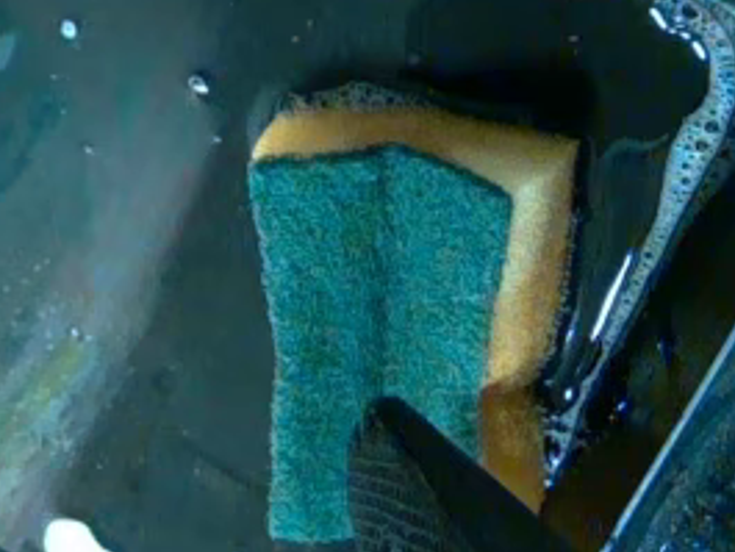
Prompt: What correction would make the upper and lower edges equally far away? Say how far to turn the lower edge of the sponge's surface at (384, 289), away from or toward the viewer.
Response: turn it toward the viewer by 25 degrees

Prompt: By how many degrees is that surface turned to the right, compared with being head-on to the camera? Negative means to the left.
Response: -12

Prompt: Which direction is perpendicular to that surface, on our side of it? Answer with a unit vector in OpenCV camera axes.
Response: [-0.21, 0.41, -0.89]

